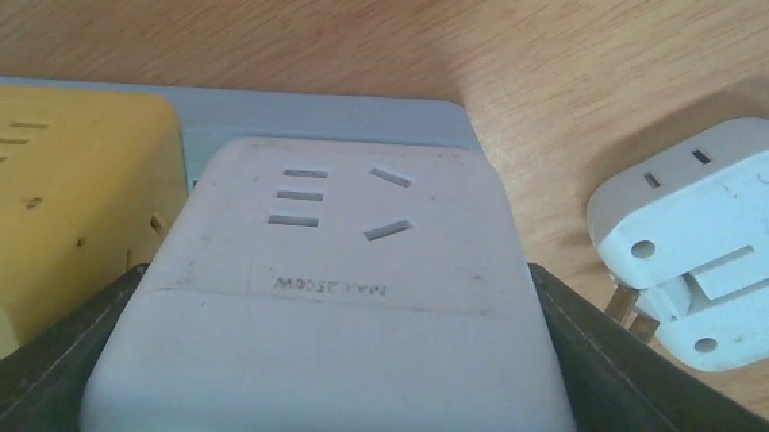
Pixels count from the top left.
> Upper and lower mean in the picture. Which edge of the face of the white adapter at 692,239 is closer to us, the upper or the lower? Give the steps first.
Normal (right, down, forward): (-0.02, 0.59, -0.81)
Result: Upper.
